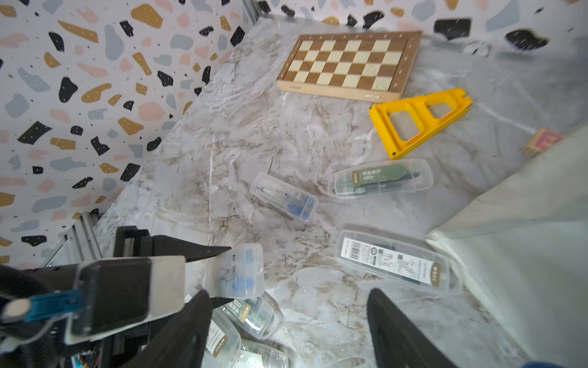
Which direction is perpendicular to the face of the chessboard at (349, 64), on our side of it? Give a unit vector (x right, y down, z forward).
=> (-0.34, -0.36, -0.87)
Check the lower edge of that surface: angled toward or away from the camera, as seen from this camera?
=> toward
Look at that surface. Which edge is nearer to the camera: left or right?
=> right
